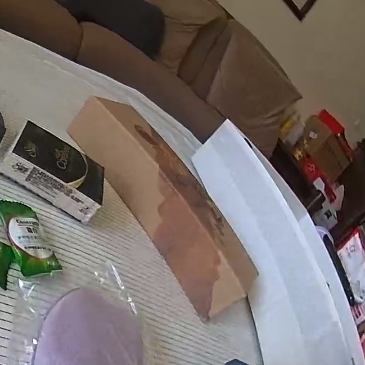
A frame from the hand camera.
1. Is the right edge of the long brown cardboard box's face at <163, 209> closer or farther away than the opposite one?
closer
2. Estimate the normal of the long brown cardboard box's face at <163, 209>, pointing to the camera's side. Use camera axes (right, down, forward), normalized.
x=-0.32, y=0.00, z=-0.95
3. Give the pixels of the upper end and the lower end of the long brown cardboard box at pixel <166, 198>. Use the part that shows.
<85, 101> and <232, 304>
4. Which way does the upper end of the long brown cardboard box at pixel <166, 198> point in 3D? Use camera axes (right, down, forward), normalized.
x=-0.60, y=-0.77, z=0.21
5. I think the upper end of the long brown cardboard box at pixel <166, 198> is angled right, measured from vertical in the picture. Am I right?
no
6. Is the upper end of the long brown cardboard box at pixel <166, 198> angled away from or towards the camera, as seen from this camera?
away from the camera
